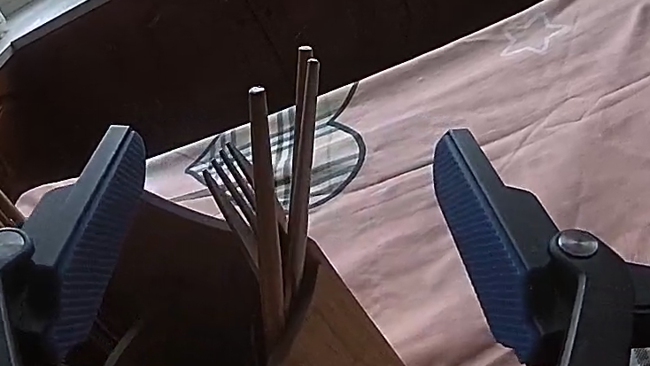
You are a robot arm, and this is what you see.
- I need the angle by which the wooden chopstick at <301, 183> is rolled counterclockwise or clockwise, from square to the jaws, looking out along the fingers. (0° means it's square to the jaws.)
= Clockwise by 3°.
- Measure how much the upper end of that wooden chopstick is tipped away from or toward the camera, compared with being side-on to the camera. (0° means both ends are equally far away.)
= Toward by 30°.
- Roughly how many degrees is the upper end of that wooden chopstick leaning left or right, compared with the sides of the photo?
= Right by 4°.
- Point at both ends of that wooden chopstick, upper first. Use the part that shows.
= <310, 56> and <290, 308>
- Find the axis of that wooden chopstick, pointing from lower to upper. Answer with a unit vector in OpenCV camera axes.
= (0.08, -0.88, -0.47)
